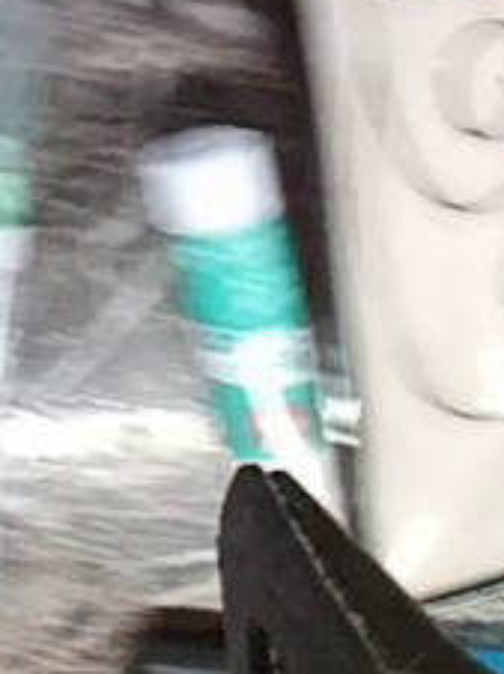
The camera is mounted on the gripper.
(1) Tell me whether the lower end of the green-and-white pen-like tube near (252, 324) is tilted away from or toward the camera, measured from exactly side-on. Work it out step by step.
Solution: Ends: lower (304, 520); upper (195, 129)
Axis, upper to lower (right, down, forward): (0.25, 0.87, 0.42)
Result: Away from the camera
